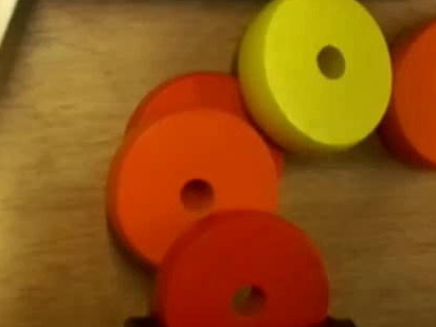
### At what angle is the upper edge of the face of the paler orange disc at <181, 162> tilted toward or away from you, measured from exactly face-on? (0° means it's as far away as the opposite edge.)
0 degrees.

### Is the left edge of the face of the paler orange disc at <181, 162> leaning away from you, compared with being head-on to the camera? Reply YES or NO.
NO

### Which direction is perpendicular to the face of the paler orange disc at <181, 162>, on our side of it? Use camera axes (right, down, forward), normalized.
(0.30, 0.01, -0.95)

